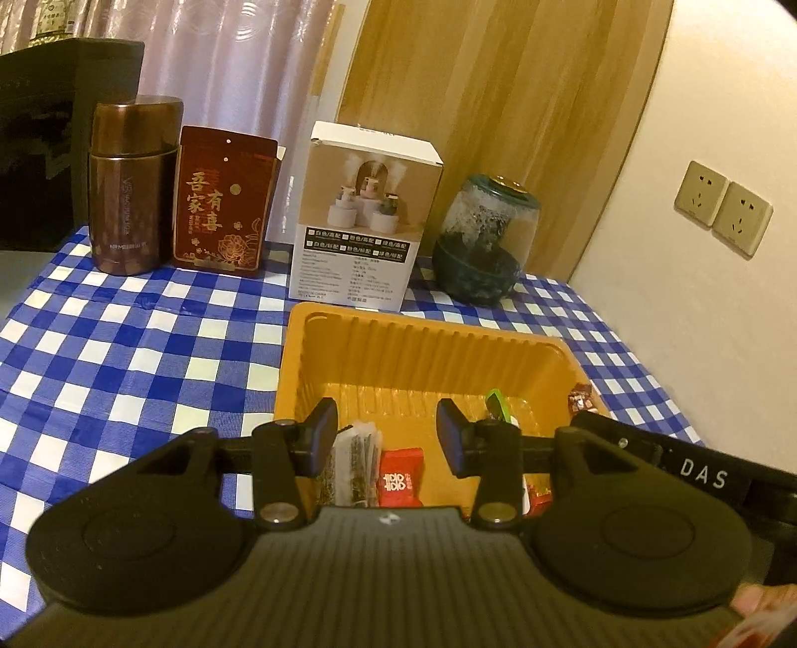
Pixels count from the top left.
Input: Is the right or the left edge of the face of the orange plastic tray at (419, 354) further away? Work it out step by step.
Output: Normal (right, down, forward): (0.18, 0.38, -0.91)
Result: Right.
